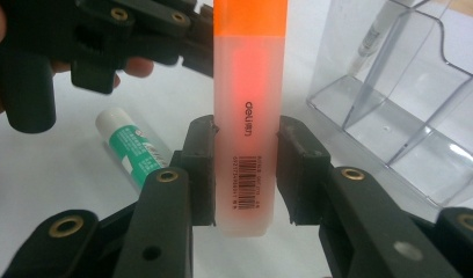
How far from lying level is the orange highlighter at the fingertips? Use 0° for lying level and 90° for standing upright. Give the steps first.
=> Ends: upper (x=249, y=0); lower (x=244, y=236)
Axis, lower to upper (right, down, forward): [0.01, -0.97, -0.23]
Up: [-0.02, -0.56, -0.83]
Result: 48°
